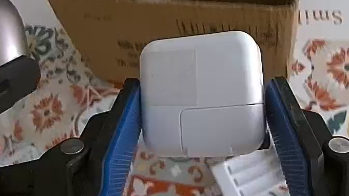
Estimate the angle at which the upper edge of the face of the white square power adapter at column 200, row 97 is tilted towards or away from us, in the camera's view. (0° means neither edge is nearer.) away by 2°
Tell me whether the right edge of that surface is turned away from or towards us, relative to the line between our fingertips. towards
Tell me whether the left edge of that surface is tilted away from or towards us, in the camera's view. away
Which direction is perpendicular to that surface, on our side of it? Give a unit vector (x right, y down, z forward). (-0.26, -0.03, -0.97)
